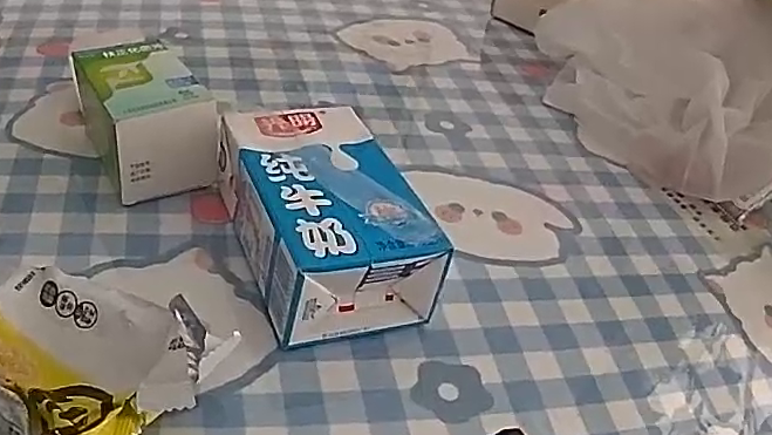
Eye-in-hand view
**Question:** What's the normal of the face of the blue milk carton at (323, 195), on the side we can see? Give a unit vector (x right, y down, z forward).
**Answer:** [0.19, -0.79, -0.58]

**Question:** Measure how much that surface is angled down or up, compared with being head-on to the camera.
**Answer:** Up by 55 degrees

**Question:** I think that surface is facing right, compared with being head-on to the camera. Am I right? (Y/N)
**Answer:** Y

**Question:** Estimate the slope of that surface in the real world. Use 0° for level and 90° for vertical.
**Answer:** 2 degrees

